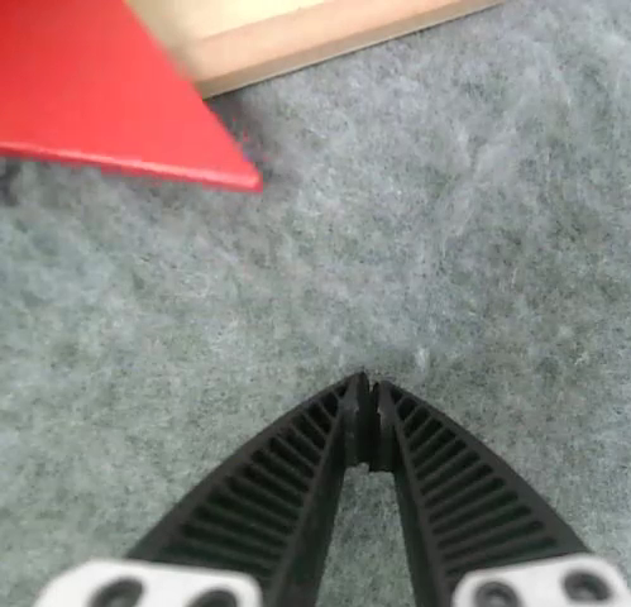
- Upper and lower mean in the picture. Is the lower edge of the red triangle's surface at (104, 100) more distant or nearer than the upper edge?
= Nearer.
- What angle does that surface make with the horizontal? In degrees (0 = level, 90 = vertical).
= 10°.
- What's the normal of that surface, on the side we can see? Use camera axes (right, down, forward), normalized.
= (0.06, -0.26, -0.96)
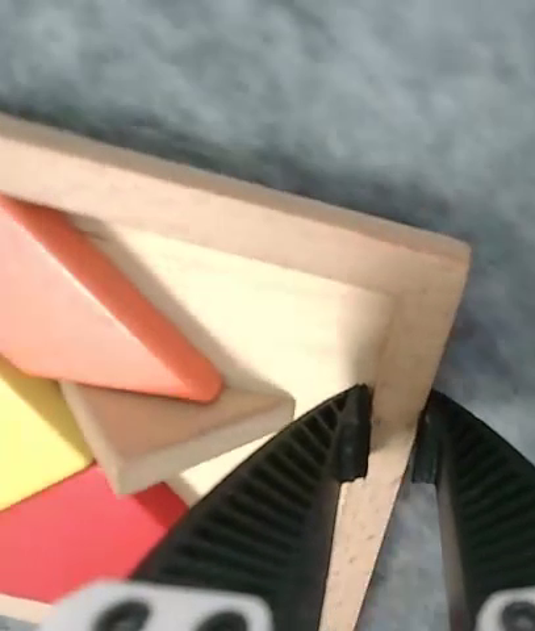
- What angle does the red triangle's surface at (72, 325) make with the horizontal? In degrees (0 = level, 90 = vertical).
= 5°.
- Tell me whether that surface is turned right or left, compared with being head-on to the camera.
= Left.
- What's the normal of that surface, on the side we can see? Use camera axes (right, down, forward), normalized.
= (-0.18, 0.50, -0.85)
